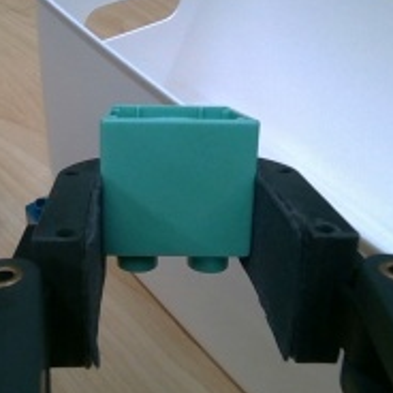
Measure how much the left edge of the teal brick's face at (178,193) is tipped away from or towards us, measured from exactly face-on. 4° towards
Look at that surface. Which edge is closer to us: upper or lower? Upper
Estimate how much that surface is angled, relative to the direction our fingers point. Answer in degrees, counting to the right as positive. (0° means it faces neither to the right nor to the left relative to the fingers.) -2
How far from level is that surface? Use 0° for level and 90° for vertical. 55°
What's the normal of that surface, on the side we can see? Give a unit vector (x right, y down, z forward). (0.10, 0.25, -0.96)
